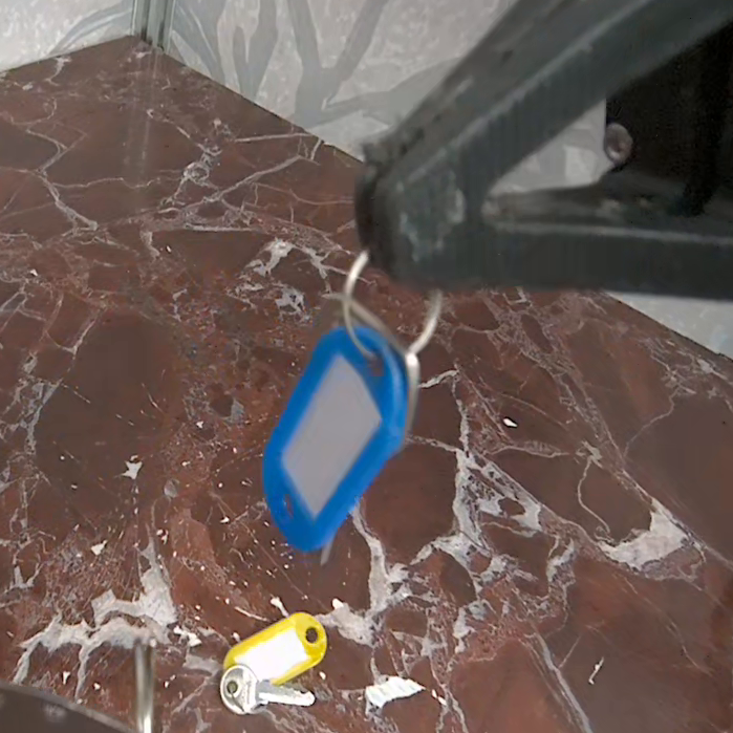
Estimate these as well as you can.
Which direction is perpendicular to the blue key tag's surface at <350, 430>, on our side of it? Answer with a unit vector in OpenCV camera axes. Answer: x=-0.72, y=0.16, z=-0.67
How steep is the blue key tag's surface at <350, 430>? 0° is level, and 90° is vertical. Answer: 87°
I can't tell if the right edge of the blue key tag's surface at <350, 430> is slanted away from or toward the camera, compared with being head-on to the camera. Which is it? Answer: toward the camera
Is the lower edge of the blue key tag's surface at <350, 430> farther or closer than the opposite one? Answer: farther
